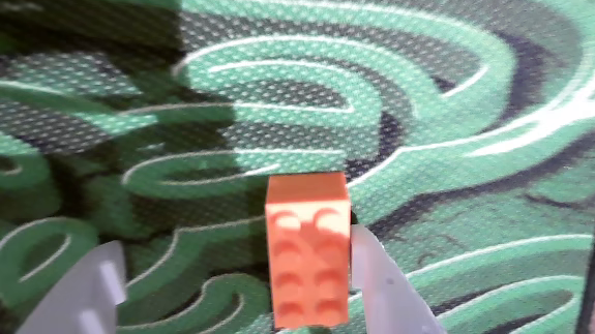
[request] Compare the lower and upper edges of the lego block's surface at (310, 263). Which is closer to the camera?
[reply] Upper.
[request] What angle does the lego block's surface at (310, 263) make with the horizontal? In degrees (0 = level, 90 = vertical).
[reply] 1°.
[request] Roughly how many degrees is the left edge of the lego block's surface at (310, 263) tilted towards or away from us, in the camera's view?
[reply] Towards by 5°.
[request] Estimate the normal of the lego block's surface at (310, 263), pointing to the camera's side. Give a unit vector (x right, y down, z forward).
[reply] [0.03, 0.48, -0.88]
